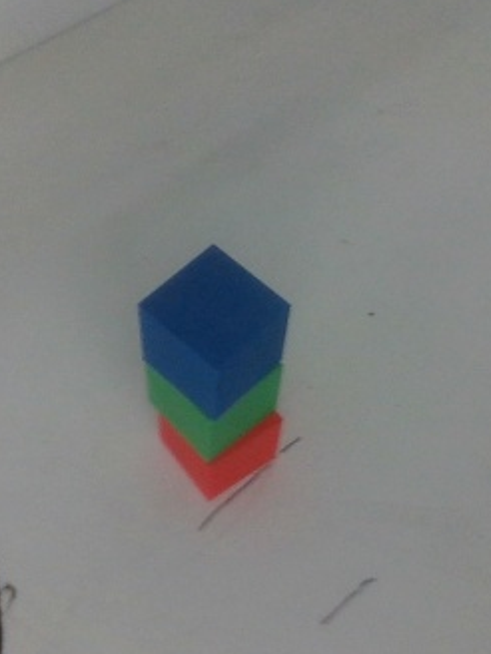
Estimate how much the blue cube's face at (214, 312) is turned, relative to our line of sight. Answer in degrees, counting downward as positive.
-32

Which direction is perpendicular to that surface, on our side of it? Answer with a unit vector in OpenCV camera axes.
x=-0.02, y=-0.52, z=-0.86

